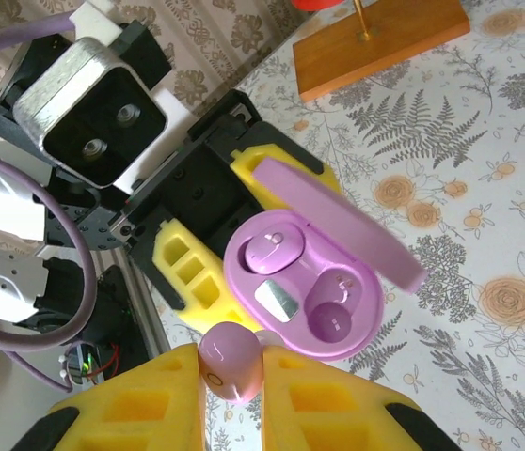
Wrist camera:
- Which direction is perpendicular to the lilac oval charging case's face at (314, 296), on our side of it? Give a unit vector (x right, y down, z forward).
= (-0.23, -0.24, -0.94)
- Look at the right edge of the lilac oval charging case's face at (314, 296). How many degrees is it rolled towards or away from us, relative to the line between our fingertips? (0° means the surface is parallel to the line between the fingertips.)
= Towards by 18°.
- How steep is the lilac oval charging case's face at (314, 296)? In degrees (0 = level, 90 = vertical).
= 20°.
